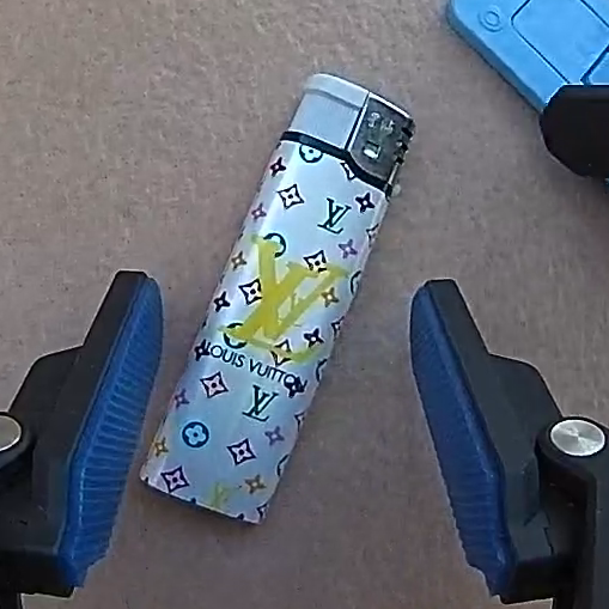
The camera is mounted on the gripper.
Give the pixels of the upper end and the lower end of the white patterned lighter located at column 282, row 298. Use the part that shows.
column 361, row 86 and column 199, row 507
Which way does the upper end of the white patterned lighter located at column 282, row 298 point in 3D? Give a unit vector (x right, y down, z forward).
[0.35, -0.93, 0.09]
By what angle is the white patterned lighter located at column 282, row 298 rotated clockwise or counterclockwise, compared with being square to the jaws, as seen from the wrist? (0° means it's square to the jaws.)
Clockwise by 25 deg.
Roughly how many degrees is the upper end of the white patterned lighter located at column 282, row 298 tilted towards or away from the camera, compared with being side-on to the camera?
Away by 5 deg.
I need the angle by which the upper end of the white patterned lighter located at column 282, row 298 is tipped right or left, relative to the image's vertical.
Right by 21 deg.
